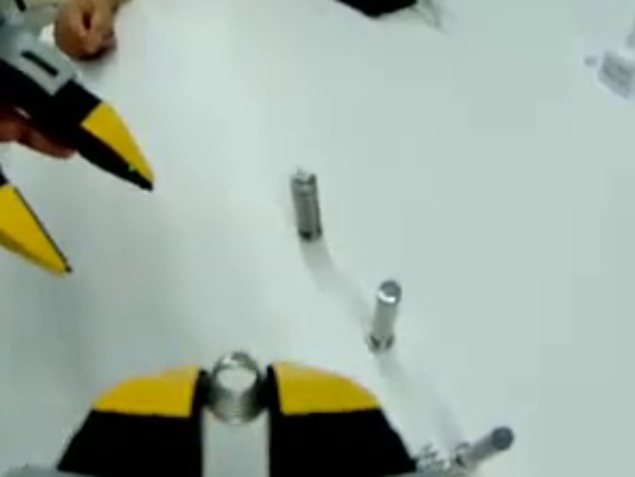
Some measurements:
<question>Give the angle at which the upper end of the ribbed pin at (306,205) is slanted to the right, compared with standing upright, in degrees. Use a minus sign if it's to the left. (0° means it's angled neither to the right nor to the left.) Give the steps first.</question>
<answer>Ends: upper (301,169); lower (311,241)
Axis, lower to upper (right, down, forward): [-0.06, -0.57, -0.82]
Up: [-0.06, -0.57, -0.82]
Result: 0</answer>
